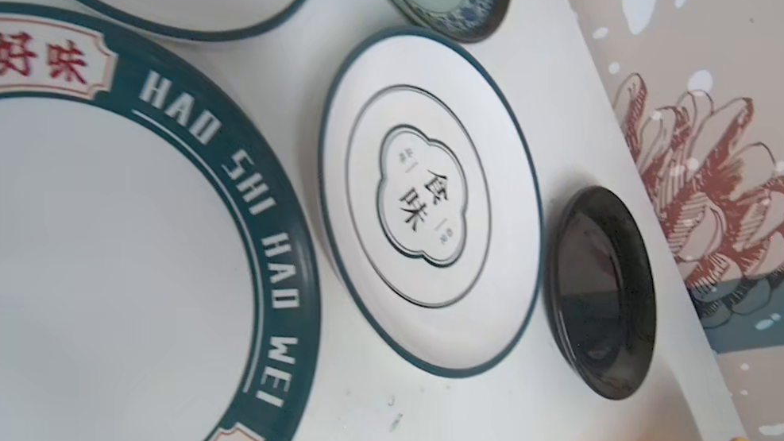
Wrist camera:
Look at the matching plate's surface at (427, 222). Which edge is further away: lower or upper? the upper edge
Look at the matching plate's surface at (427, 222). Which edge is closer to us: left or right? the left edge
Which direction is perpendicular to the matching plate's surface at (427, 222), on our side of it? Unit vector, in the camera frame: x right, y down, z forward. [0.67, -0.21, -0.71]
